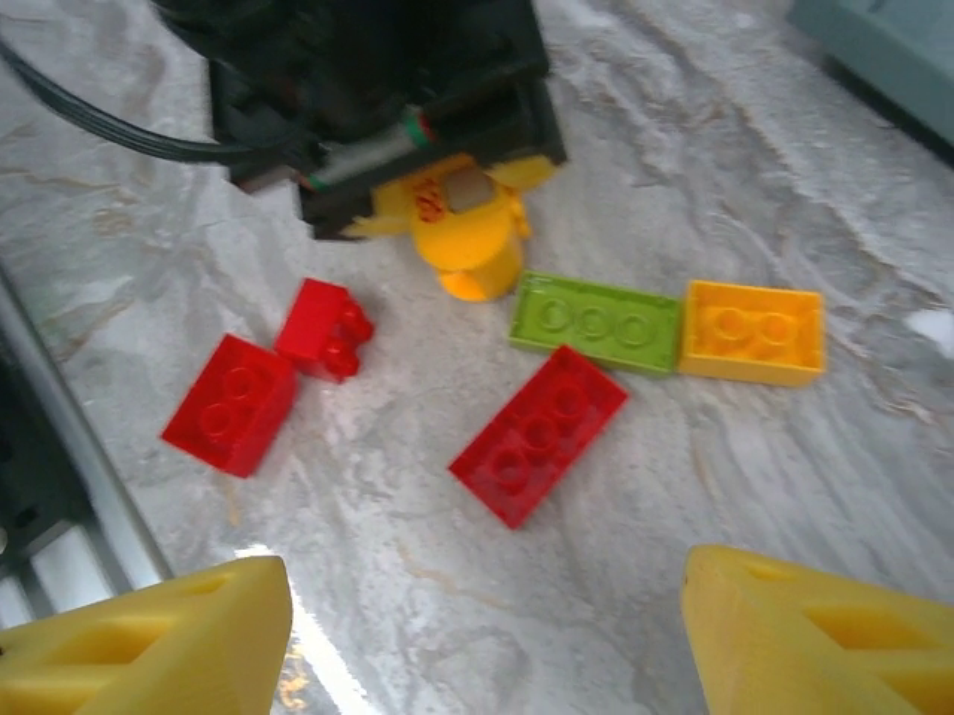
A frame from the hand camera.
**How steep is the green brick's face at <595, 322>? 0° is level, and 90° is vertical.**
7 deg.

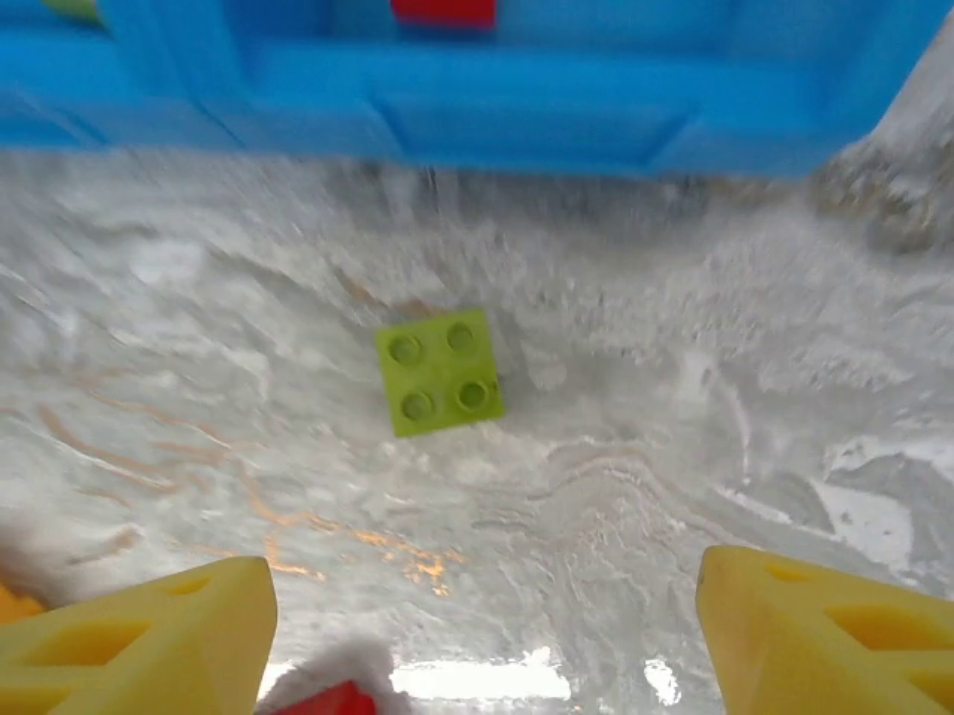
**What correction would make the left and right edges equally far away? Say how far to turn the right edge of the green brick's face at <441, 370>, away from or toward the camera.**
Turn it away from the camera by 5 deg.

